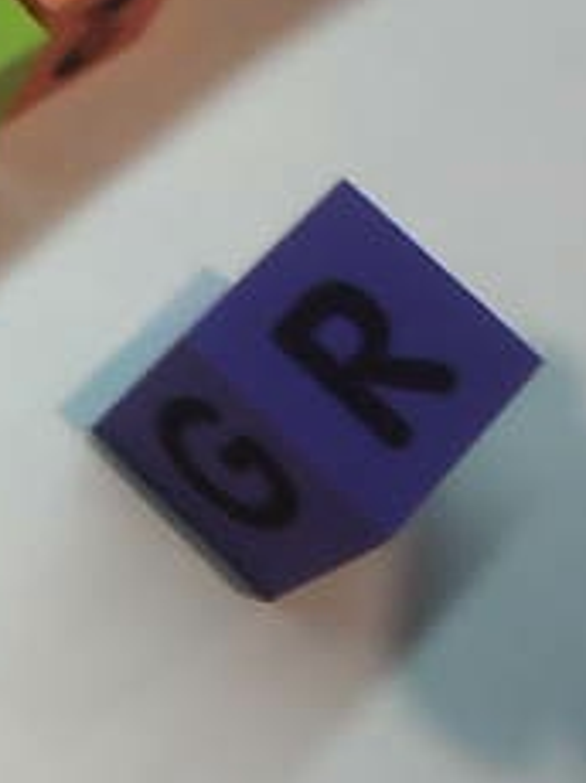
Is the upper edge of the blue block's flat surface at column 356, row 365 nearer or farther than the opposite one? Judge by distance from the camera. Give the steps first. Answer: Normal (right, down, forward): x=0.42, y=-0.36, z=-0.83
Result: farther
